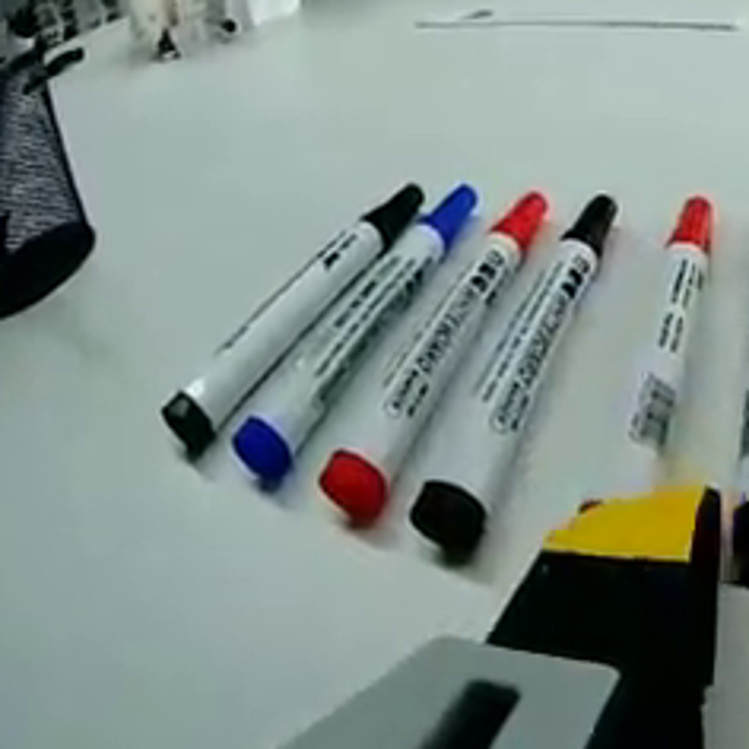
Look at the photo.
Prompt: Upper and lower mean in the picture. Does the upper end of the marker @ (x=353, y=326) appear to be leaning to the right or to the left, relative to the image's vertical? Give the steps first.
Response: Ends: upper (x=473, y=190); lower (x=245, y=466)
Result: Right.

